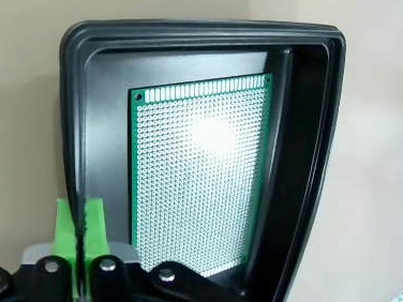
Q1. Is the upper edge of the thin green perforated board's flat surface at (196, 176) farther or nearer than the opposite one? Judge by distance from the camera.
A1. Nearer

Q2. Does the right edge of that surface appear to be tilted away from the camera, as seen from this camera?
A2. Yes

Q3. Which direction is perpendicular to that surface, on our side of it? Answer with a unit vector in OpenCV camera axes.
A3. (0.50, 0.37, -0.79)

